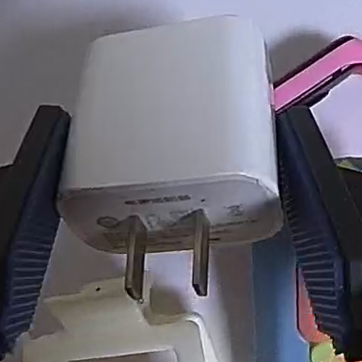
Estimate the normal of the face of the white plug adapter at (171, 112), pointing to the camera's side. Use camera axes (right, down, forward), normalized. (-0.13, -0.44, -0.89)
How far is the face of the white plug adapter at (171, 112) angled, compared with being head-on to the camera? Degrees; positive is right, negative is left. -9
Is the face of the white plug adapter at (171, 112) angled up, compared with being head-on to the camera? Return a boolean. True
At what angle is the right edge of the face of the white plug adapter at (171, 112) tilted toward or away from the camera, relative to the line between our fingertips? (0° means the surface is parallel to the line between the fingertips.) 9 deg toward the camera
